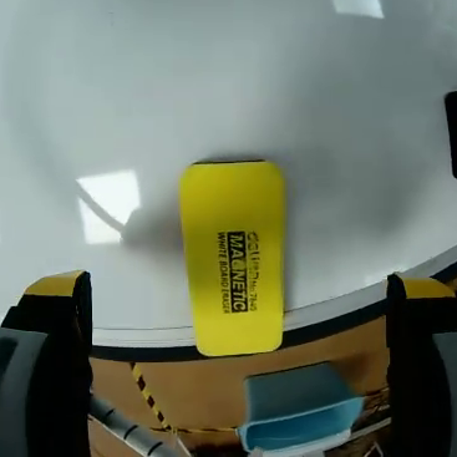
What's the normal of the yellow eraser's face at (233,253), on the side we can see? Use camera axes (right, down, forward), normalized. [0.04, 0.25, -0.97]
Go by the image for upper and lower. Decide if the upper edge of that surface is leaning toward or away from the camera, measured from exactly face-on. toward the camera
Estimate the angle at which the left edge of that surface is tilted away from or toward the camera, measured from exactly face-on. 4 degrees toward the camera
